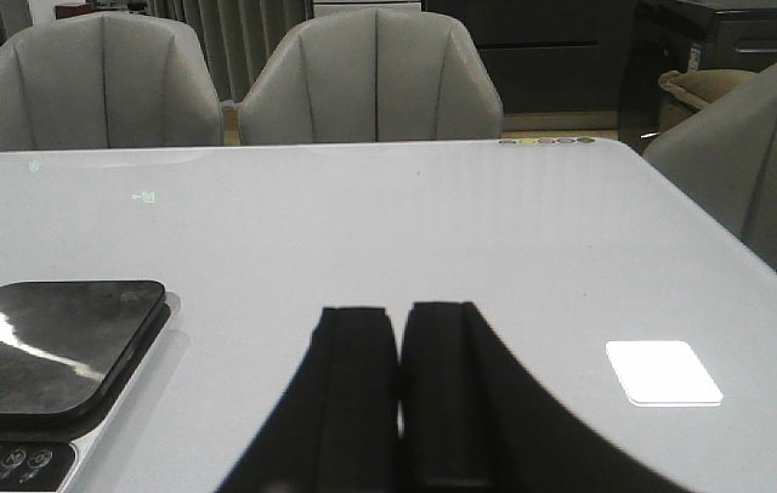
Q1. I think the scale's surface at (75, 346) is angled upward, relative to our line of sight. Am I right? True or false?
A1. True.

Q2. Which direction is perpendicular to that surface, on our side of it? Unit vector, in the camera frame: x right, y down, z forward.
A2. [-0.03, -0.88, -0.47]

